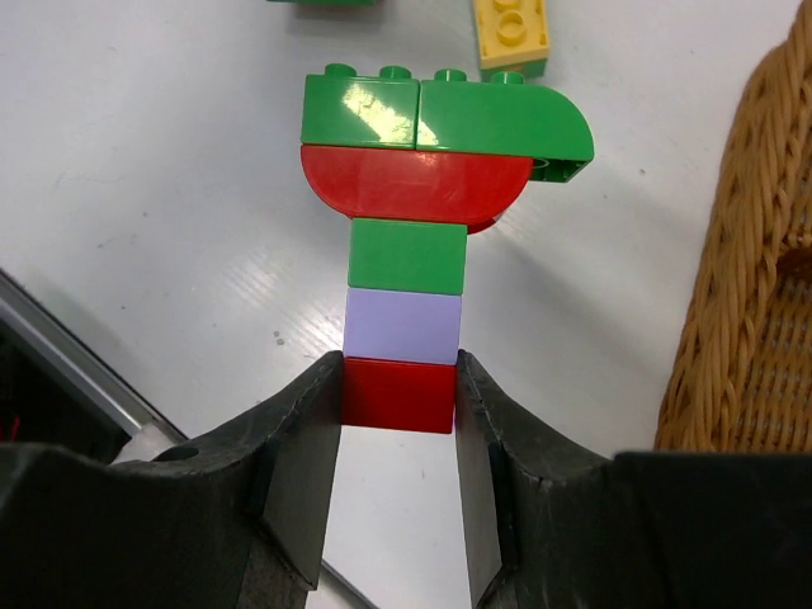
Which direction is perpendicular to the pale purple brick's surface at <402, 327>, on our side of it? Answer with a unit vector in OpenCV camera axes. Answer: [-0.10, 0.06, -0.99]
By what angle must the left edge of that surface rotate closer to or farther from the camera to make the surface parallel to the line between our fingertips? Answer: Turn it 4 degrees closer to the camera
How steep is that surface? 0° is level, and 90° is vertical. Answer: 6 degrees
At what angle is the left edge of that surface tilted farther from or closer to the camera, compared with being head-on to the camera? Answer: 6 degrees farther
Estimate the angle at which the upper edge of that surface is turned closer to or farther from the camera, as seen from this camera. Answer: 6 degrees closer
